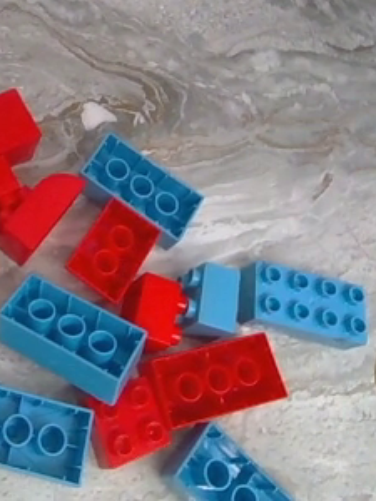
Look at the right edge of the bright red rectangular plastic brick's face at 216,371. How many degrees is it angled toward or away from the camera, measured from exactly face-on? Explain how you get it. Normal (right, down, forward): x=0.31, y=-0.25, z=-0.92
Result: 20 deg away from the camera
